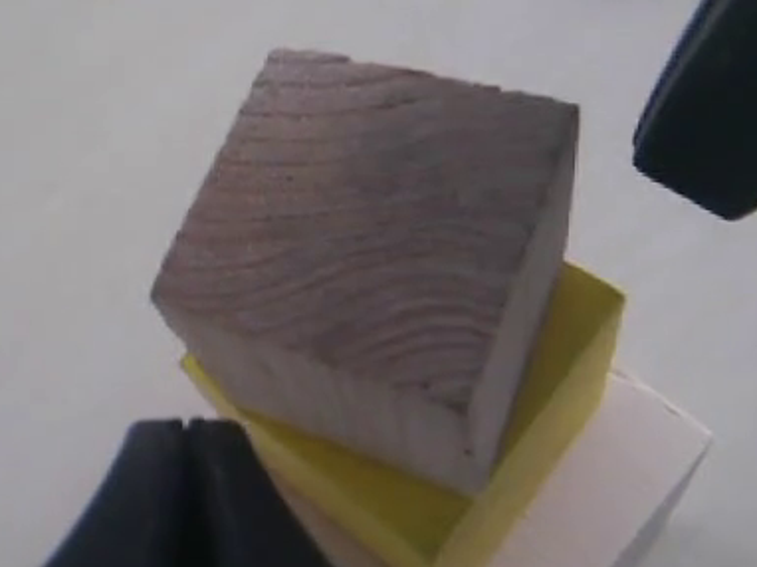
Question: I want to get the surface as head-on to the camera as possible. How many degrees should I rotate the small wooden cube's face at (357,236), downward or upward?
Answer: Turn it 27 degrees down.

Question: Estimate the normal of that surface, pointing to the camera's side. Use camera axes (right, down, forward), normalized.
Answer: [-0.09, -0.41, -0.91]

